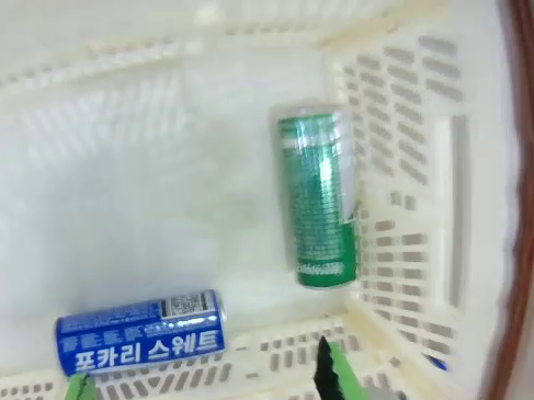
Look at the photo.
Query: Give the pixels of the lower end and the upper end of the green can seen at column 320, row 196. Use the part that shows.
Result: column 326, row 287 and column 309, row 106
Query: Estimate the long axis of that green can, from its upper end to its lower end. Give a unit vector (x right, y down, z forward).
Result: (0.12, 0.98, 0.18)
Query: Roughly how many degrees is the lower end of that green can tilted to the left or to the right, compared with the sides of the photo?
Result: To the right by 5°
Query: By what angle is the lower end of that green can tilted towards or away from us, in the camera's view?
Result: Away from us by 11°
